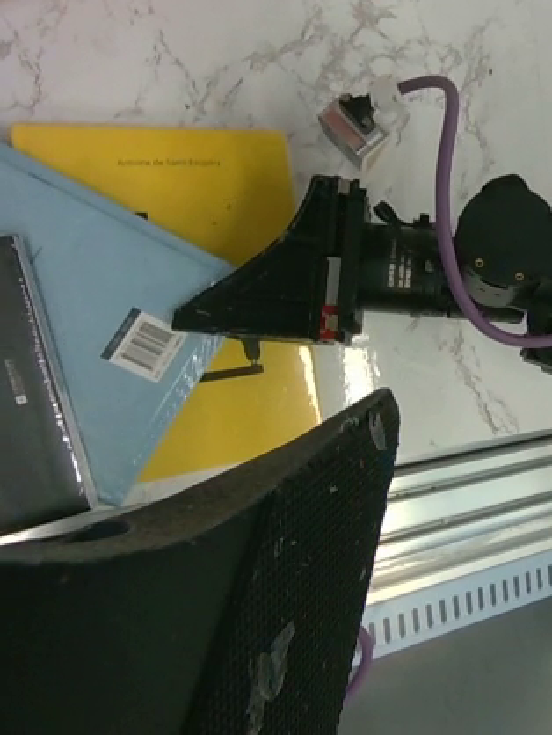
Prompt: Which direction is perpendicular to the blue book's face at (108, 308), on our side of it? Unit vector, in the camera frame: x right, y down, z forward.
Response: (0.08, 0.00, -1.00)

